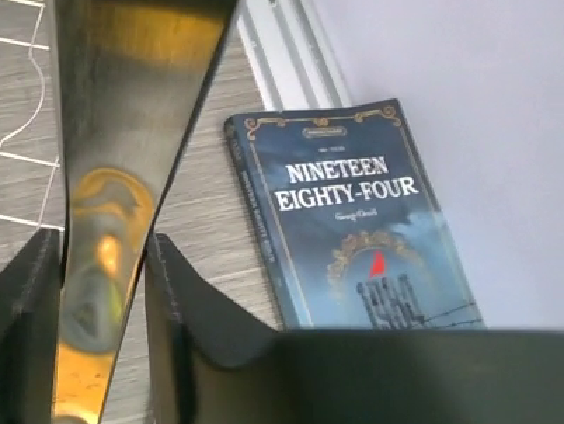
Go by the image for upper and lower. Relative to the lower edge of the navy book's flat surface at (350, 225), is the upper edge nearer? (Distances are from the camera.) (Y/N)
N
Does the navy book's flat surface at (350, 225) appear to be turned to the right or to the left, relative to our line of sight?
to the right
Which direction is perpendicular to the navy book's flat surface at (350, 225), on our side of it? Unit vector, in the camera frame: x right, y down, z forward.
(0.49, -0.32, -0.81)
